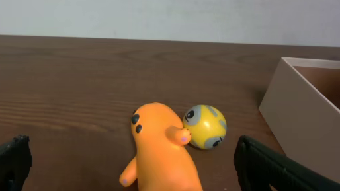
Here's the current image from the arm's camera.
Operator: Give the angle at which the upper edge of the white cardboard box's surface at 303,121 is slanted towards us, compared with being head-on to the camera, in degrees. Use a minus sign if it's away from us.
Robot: -2
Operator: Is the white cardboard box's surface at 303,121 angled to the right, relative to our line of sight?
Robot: No
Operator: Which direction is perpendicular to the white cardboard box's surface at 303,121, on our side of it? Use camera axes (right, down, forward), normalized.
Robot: (-0.99, -0.07, -0.10)
